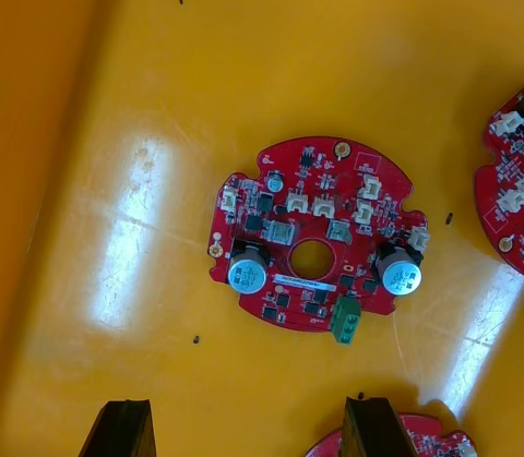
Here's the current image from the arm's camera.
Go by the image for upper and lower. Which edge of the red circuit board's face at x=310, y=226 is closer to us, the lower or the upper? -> upper
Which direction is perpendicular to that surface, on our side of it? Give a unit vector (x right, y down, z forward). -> [-0.02, 0.37, -0.93]
